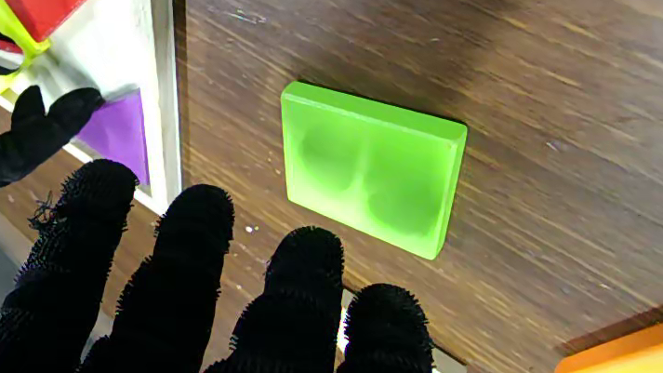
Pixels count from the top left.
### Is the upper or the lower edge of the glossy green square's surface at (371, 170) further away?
The lower edge

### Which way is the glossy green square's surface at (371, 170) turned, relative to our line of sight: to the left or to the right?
To the left

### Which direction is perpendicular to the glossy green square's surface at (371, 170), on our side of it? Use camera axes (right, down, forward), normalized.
(-0.47, 0.64, -0.61)

